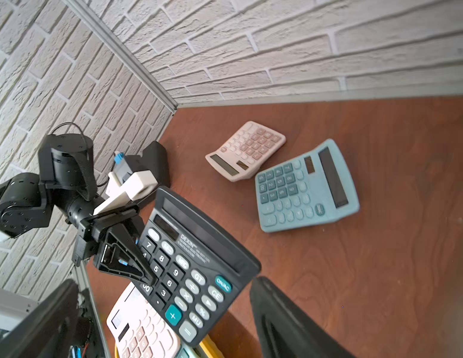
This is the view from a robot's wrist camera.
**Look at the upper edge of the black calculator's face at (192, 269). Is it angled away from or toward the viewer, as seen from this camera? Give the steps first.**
Normal (right, down, forward): (-0.32, 0.10, -0.94)
Result: toward the viewer

